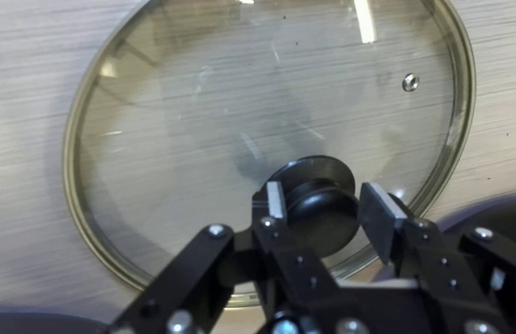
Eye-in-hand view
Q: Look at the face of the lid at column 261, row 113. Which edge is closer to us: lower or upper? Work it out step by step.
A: Normal (right, down, forward): x=0.26, y=0.53, z=-0.81
Result: the upper edge
